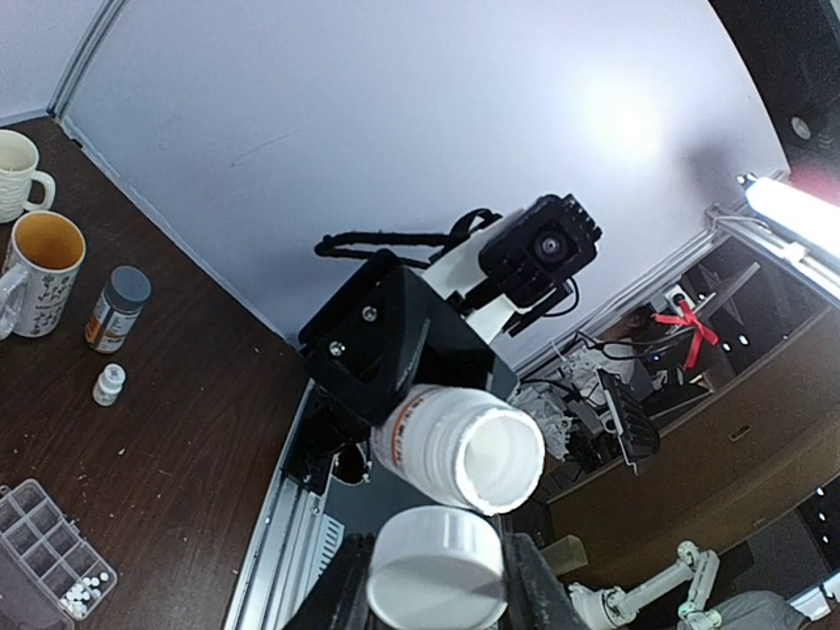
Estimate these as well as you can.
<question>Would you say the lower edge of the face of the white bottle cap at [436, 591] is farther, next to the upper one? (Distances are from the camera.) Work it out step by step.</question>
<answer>Normal (right, down, forward): x=-0.08, y=0.20, z=-0.98
Result: yes</answer>
